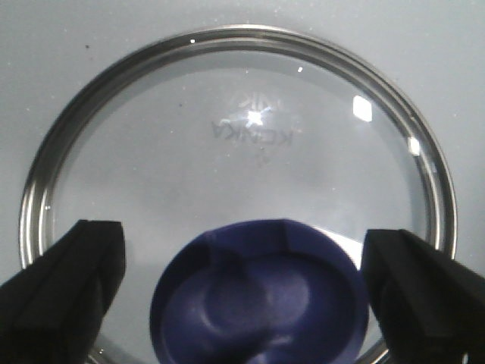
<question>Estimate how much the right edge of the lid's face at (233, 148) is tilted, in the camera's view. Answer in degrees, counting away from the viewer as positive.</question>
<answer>2</answer>
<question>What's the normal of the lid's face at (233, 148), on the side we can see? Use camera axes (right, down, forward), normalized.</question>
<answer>(0.06, 0.23, -0.97)</answer>
